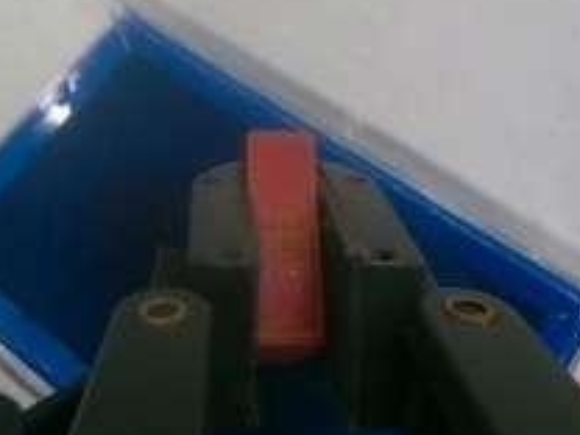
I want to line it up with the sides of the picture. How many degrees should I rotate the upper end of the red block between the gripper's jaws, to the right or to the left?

turn it right by 2°

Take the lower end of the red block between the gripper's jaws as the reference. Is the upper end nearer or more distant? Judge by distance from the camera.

more distant

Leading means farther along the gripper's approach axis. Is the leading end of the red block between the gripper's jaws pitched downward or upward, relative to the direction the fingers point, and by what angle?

up by 47°

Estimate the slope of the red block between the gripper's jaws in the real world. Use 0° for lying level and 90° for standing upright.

3°

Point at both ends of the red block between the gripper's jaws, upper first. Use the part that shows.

x=284, y=130 and x=292, y=361

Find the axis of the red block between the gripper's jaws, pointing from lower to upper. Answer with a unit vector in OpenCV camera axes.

(-0.03, -0.92, 0.38)

